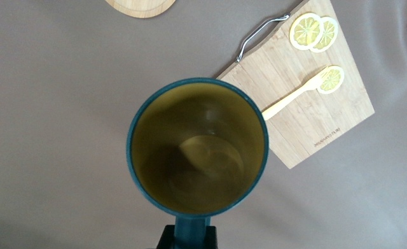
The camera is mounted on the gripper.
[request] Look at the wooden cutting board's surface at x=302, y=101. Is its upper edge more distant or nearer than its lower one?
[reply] nearer
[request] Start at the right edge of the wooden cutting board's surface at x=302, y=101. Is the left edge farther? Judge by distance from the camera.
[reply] no
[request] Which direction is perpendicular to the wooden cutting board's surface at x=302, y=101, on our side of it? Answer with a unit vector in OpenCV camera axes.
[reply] [0.17, 0.53, -0.83]
